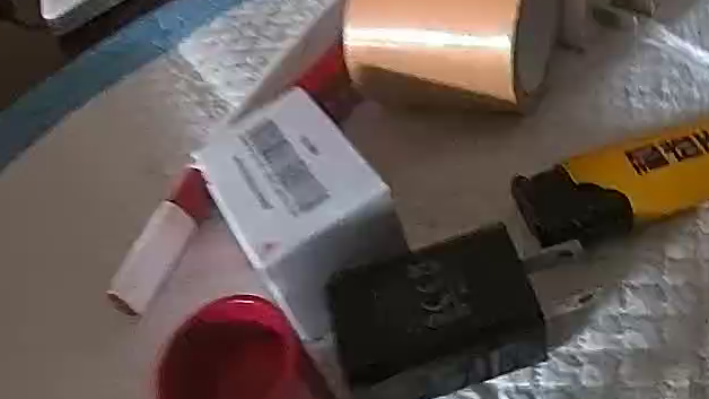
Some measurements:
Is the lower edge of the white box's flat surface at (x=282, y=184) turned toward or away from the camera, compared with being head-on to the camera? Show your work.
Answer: Normal (right, down, forward): [-0.25, -0.65, -0.72]
Result: Toward the camera.
